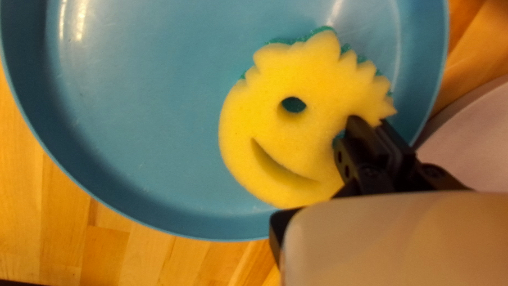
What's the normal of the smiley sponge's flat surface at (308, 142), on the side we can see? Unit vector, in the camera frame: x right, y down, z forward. (-0.05, 0.44, -0.90)
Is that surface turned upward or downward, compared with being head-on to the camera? Down.
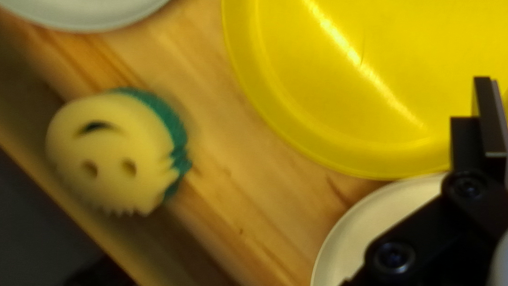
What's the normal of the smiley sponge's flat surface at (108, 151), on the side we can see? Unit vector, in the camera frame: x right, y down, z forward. (-0.41, 0.34, -0.85)
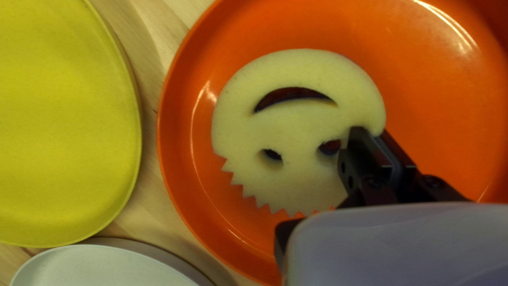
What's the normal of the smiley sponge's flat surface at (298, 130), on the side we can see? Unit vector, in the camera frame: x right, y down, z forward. (-0.20, 0.45, -0.87)
